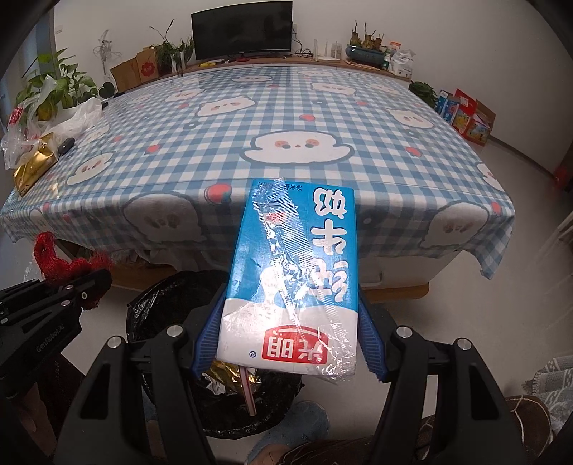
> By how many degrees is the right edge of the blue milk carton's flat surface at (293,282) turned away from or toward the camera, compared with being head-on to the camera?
2° away from the camera.
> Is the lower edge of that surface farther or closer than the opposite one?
Closer.
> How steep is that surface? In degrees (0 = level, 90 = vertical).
7°.
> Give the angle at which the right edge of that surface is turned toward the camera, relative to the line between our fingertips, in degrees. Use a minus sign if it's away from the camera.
-1
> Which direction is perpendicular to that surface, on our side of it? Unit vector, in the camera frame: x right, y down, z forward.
x=0.00, y=-0.49, z=-0.87
